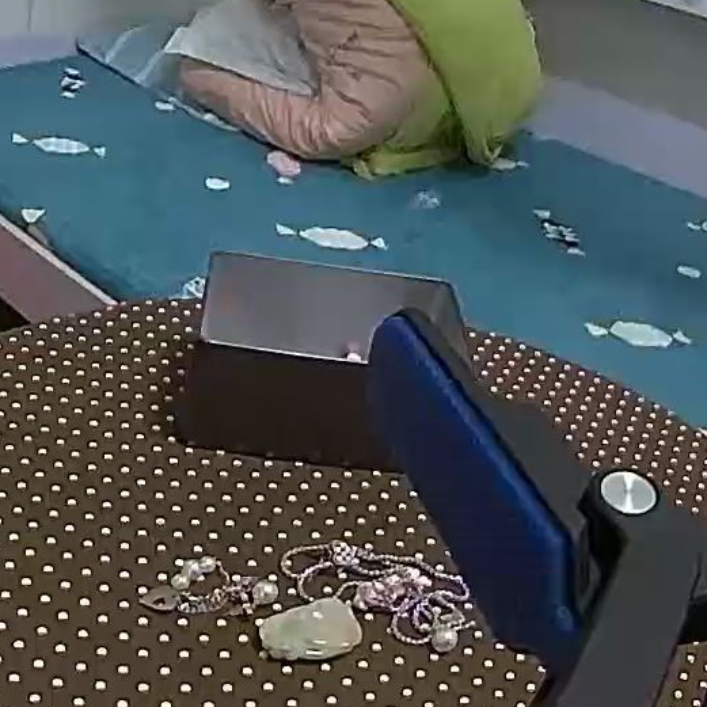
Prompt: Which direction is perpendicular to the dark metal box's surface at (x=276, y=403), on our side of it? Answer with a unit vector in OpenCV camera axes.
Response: x=0.06, y=0.58, z=-0.81

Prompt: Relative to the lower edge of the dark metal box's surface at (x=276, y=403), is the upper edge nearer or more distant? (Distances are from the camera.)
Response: nearer

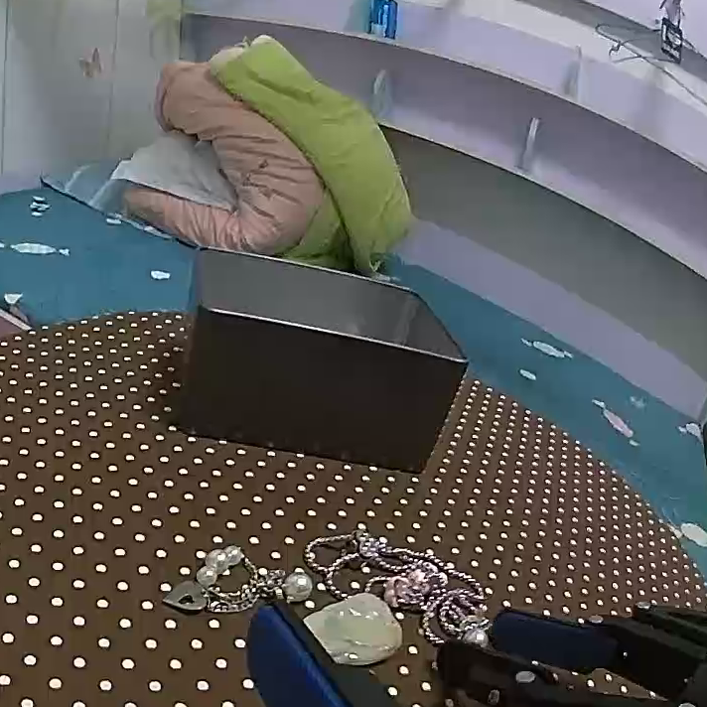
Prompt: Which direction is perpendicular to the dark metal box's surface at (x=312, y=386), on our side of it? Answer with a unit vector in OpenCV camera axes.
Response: x=0.22, y=0.46, z=-0.86

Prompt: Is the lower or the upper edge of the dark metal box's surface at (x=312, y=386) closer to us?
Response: the upper edge

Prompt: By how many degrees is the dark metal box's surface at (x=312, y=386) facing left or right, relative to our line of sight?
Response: 10 deg right

